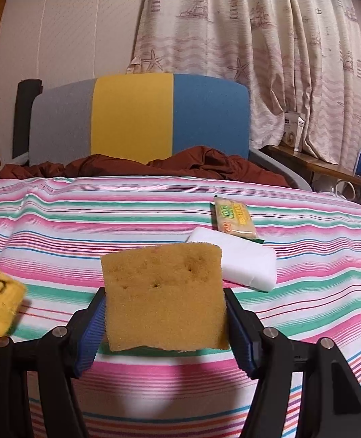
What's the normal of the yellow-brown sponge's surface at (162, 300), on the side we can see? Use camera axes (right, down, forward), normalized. [-0.05, -0.58, -0.81]
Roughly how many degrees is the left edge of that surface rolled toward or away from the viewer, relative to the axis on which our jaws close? 7 degrees away from the viewer
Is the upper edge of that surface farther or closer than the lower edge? farther
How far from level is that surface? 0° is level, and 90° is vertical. 26 degrees
